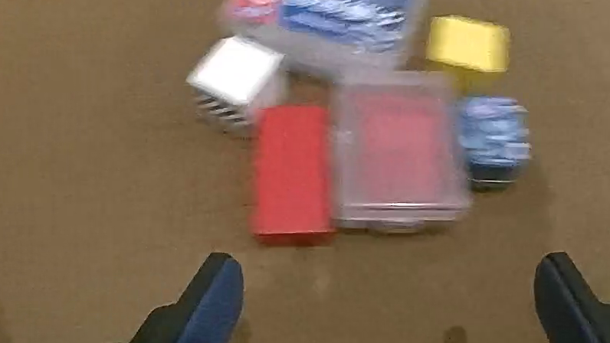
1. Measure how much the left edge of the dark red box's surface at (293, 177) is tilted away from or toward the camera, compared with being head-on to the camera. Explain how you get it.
Normal (right, down, forward): [-0.07, -0.42, -0.91]
Result: Away from the camera by 6°.
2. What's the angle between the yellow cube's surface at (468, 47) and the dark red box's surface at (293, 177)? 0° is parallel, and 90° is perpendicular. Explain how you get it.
Normal (right, down, forward): [0.00, -0.39, -0.92]
Other normal: [-0.07, -0.42, -0.91]
Result: 4°.
